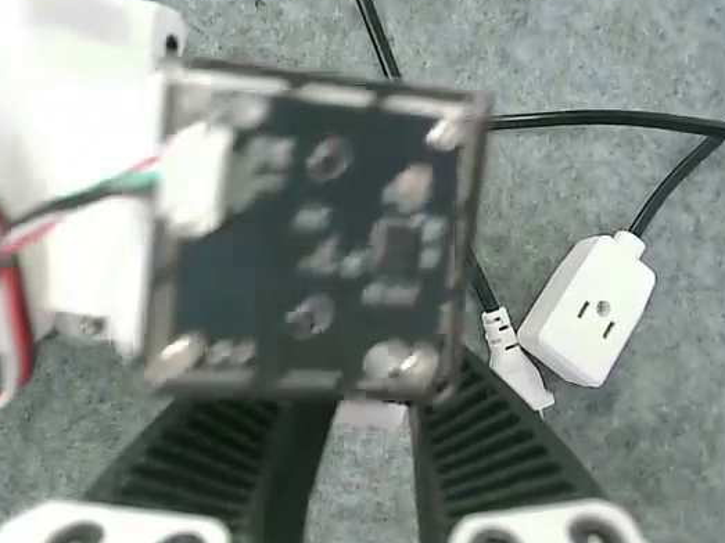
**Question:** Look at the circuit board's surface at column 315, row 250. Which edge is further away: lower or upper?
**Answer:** lower

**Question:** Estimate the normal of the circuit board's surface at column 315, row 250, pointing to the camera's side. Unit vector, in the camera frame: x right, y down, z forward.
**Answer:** x=0.03, y=0.21, z=-0.98

